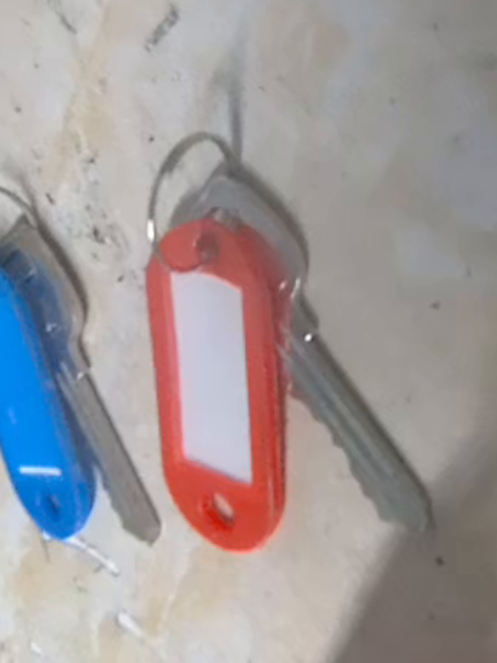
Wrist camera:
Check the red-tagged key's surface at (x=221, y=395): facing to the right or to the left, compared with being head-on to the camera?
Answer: To the left
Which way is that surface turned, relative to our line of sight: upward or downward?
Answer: Downward
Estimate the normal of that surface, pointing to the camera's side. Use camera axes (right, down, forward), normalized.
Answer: [-0.62, 0.30, -0.72]
